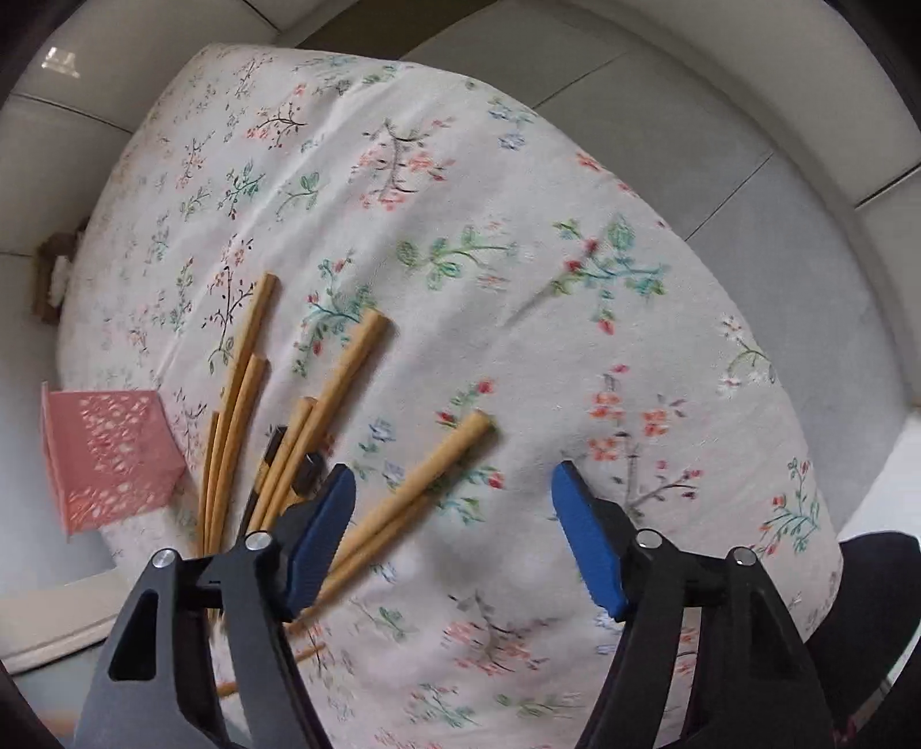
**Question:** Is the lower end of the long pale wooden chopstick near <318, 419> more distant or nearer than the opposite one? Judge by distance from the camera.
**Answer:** More distant

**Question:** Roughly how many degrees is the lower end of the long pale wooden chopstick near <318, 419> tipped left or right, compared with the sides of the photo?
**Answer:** Left by 29°

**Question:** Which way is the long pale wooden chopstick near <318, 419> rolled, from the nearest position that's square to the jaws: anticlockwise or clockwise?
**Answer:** Clockwise

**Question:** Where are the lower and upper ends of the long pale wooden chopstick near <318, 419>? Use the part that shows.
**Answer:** <263, 528> and <381, 313>

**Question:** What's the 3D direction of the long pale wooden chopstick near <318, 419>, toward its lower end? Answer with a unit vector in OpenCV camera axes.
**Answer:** (-0.57, 0.80, 0.17)

